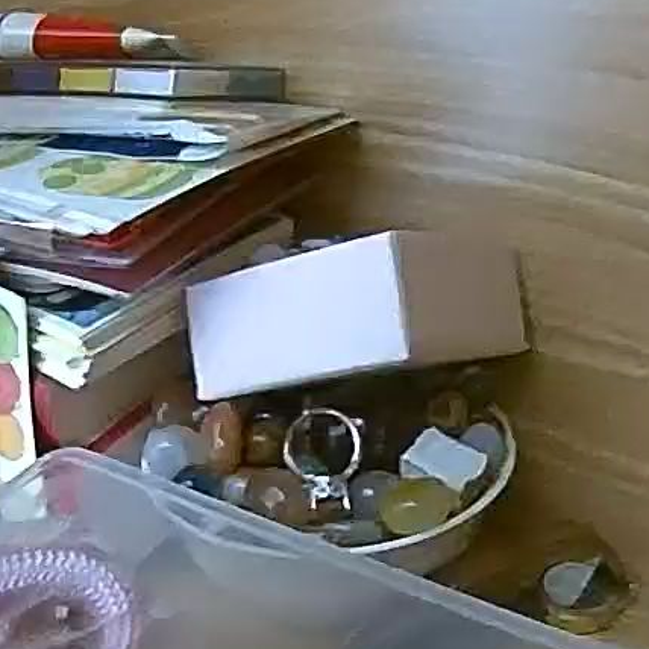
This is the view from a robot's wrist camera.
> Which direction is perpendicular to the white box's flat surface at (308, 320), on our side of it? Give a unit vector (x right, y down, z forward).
[-0.58, 0.09, -0.81]
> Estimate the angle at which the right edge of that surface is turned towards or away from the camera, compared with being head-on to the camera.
37 degrees towards
